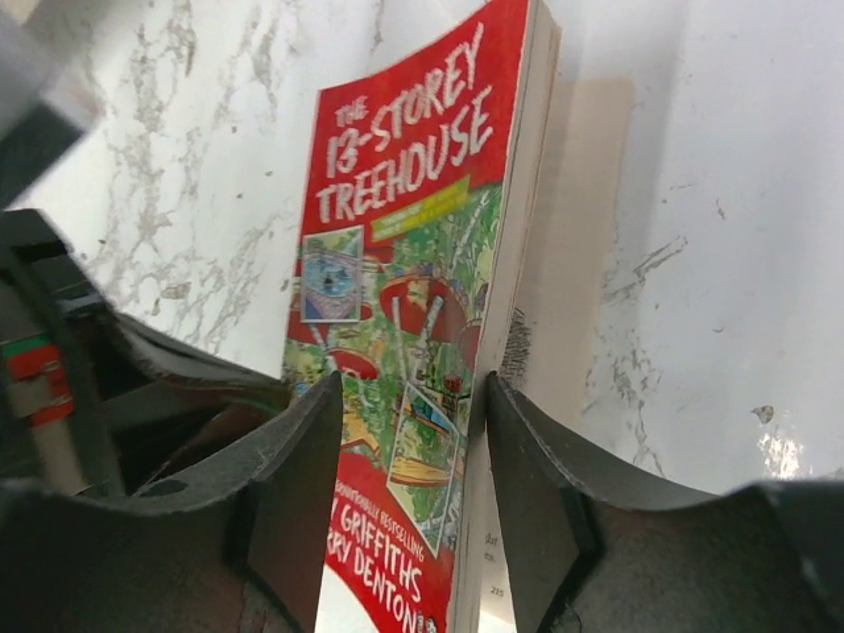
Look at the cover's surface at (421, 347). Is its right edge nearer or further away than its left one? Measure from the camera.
Nearer.

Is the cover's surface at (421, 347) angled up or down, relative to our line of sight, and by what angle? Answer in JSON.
{"direction": "up", "degrees": 2}

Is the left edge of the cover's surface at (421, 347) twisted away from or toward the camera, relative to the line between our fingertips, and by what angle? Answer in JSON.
{"direction": "away", "degrees": 48}

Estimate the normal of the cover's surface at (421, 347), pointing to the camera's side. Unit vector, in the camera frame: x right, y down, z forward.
x=-0.73, y=-0.07, z=-0.67

